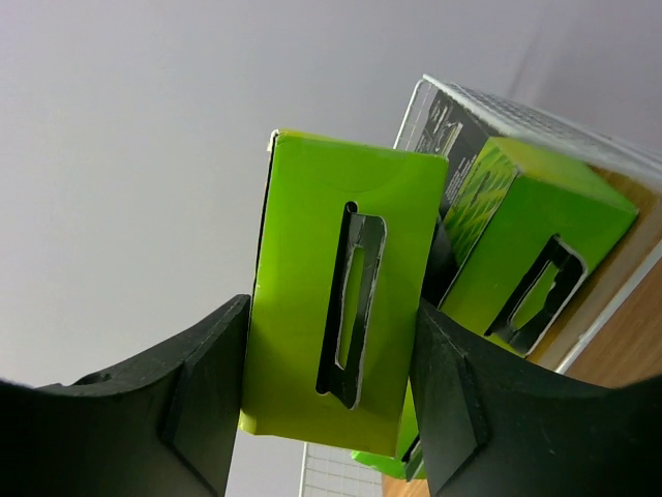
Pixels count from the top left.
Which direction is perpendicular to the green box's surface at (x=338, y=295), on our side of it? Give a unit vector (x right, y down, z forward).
[0.03, 0.11, -0.99]
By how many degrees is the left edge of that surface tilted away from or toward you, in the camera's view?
toward by 3 degrees
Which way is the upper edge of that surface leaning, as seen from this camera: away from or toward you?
toward
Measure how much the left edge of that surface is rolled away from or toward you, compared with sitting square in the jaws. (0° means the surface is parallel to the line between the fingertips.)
toward by 1 degree
